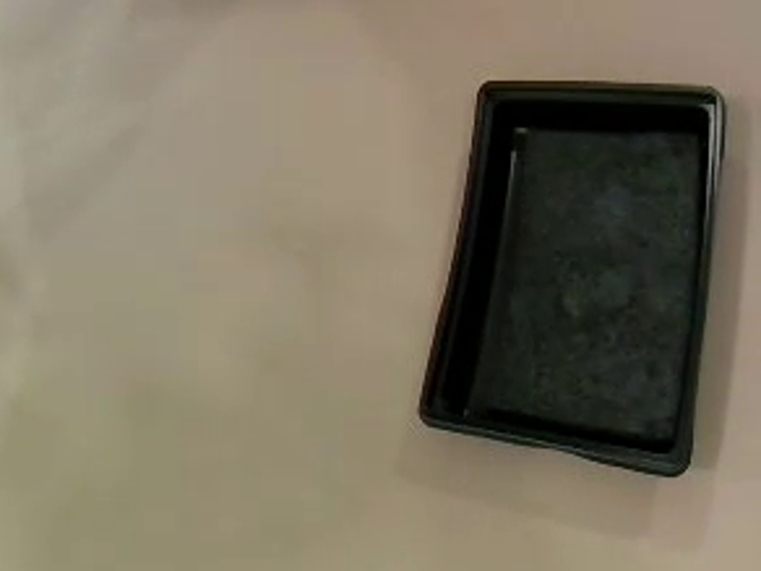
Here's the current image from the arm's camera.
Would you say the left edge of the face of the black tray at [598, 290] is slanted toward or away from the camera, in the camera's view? Away
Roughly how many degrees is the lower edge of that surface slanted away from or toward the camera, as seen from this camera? Toward by 24 degrees
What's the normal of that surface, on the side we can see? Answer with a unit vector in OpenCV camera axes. (-0.42, -0.39, -0.82)
